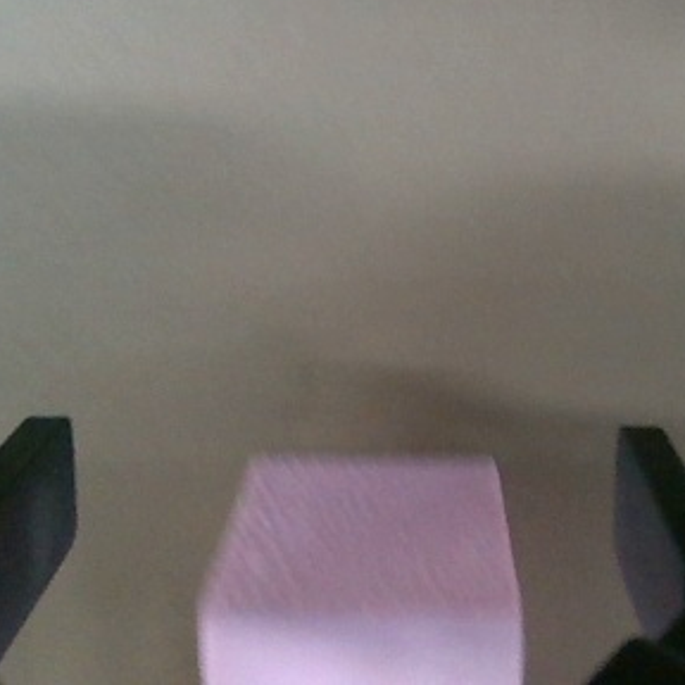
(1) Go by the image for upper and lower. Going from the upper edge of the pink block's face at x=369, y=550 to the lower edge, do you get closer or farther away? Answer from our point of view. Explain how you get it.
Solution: Normal (right, down, forward): x=-0.03, y=-0.91, z=-0.42
Result: closer
